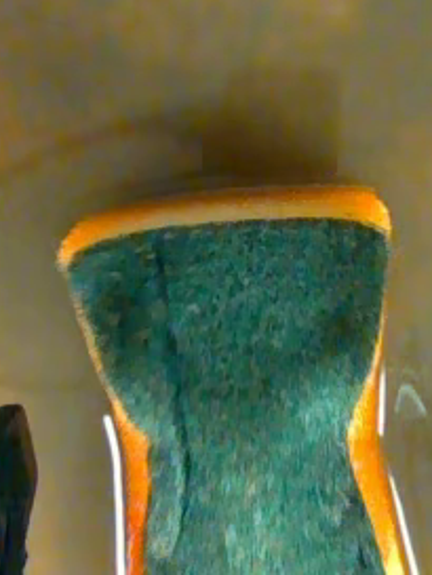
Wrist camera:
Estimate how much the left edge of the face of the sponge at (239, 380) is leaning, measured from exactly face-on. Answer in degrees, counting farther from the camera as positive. 2
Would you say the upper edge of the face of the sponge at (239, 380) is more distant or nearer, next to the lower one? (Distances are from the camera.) nearer
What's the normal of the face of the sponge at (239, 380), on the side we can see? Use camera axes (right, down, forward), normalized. (-0.06, 0.19, -0.98)
